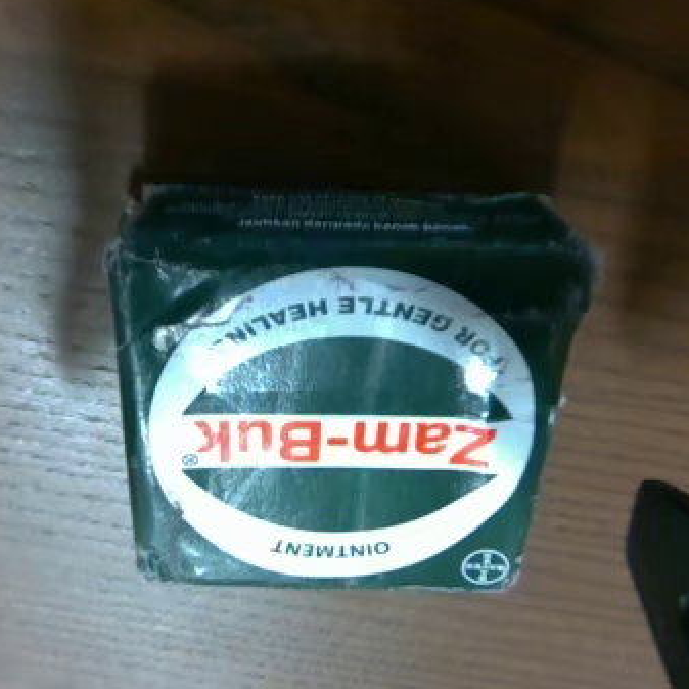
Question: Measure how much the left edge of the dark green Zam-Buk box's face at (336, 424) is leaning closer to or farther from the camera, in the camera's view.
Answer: 5° closer

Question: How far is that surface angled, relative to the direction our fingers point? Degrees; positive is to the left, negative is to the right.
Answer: -1

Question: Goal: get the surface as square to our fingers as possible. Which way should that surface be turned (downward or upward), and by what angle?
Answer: 0°

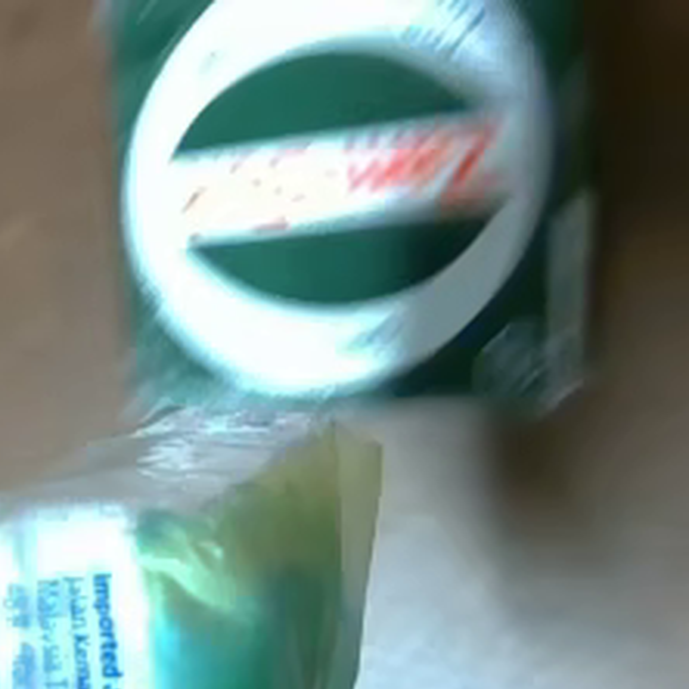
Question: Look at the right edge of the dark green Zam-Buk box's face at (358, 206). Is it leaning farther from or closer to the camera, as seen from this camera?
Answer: Closer

